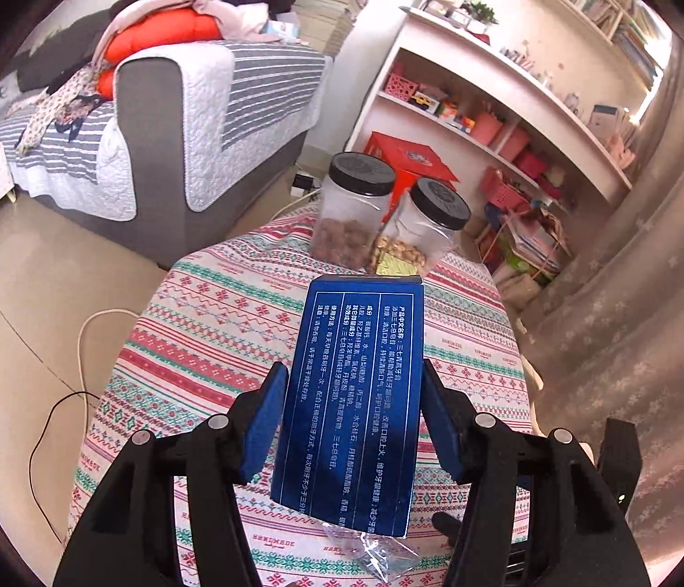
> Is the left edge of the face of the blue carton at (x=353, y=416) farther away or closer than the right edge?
farther away
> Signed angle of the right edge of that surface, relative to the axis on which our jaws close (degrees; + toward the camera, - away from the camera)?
12
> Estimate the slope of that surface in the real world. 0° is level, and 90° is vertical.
32 degrees
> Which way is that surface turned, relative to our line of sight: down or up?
up
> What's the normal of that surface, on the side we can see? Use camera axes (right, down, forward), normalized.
x=-0.23, y=-0.54, z=-0.81
